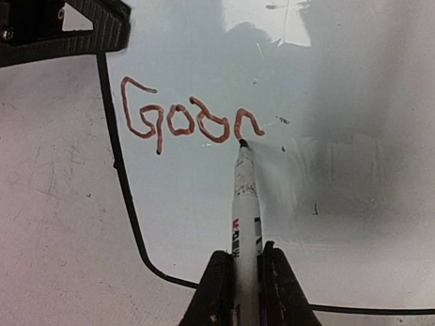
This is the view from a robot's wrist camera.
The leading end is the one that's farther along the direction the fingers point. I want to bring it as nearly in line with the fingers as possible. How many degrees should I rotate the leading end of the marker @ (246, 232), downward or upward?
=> Turn it up by 1°
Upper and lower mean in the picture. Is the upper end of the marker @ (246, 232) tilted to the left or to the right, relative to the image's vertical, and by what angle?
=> Left by 1°
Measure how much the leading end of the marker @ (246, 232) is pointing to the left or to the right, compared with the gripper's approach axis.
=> Left by 1°
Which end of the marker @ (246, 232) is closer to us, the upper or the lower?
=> Lower
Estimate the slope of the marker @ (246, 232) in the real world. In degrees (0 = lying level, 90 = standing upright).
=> 25°
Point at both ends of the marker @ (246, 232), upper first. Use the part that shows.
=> (244, 139) and (248, 325)
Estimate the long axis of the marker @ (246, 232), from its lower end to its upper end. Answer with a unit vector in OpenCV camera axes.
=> [0.06, -0.59, 0.80]
